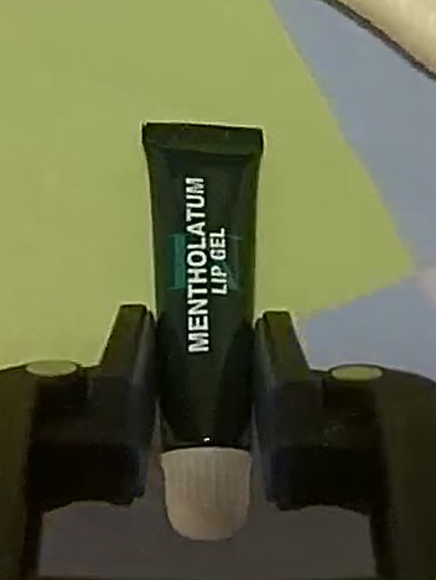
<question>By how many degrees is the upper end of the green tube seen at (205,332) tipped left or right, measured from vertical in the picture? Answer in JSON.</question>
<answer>{"direction": "none", "degrees": 0}</answer>
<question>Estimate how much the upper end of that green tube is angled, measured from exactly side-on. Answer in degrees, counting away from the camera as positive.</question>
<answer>-5</answer>
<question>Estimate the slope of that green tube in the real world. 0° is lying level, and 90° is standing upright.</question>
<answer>16 degrees</answer>
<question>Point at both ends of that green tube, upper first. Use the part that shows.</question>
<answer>(205,124) and (205,538)</answer>
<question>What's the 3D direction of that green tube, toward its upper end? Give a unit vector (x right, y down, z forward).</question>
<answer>x=0.00, y=-1.00, z=-0.03</answer>
